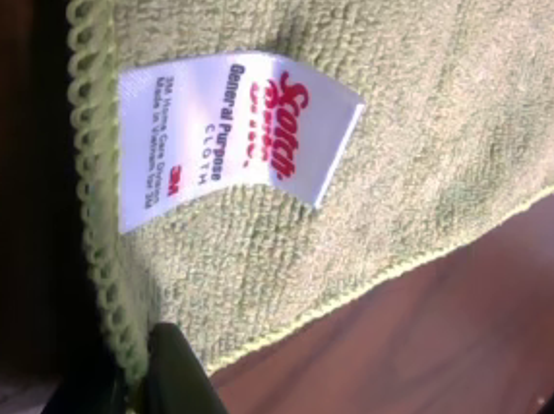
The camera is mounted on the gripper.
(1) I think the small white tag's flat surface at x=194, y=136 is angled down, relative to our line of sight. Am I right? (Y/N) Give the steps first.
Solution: Normal (right, down, forward): [0.69, 0.47, -0.55]
Result: Y
